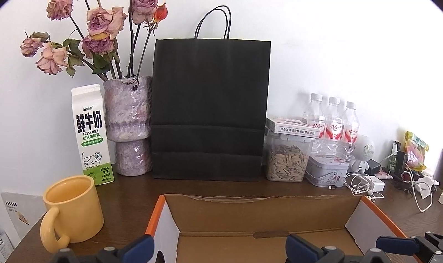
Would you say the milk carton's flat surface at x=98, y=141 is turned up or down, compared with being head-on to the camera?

down

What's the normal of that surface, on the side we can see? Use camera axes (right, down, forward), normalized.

(0.64, 0.17, -0.74)

